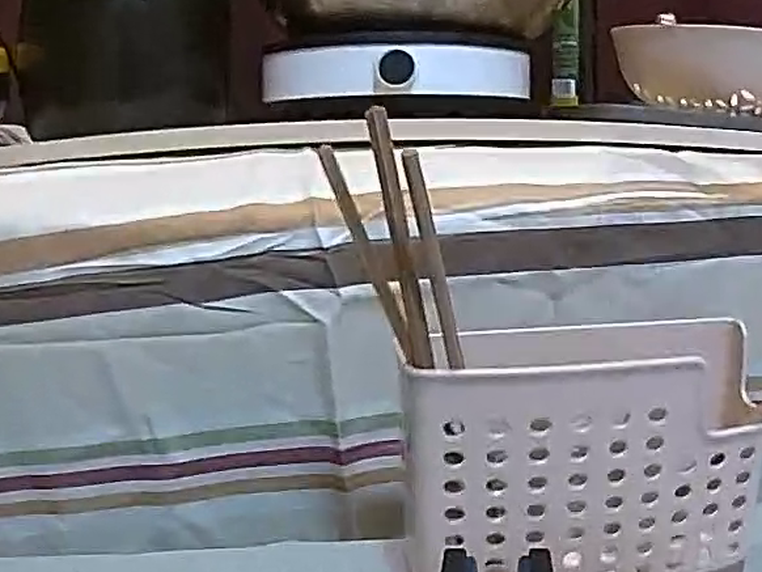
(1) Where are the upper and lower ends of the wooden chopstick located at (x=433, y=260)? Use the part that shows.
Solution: (x=409, y=150) and (x=458, y=369)
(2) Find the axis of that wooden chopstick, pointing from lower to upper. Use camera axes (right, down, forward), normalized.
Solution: (-0.24, -0.91, -0.33)
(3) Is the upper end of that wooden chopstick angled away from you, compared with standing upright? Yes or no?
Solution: No.
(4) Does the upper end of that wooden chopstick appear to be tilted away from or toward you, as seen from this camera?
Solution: Toward.
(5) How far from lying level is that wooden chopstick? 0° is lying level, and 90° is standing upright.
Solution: 76 degrees.
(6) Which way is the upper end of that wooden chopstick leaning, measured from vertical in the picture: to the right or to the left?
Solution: Left.
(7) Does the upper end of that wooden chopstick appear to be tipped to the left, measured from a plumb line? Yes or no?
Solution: Yes.
